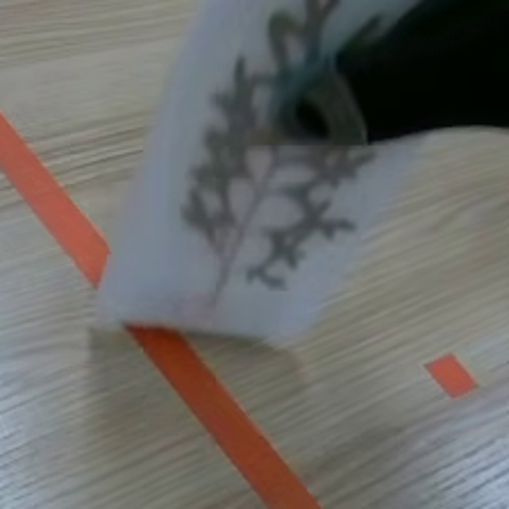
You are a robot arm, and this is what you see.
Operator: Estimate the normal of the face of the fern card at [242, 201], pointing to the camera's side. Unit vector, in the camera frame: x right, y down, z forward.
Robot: (0.16, 0.66, -0.73)
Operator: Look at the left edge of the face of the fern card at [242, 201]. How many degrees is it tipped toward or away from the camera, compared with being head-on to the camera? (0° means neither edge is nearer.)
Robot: 11° toward.
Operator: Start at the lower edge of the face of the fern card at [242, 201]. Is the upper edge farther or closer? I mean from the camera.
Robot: Closer.
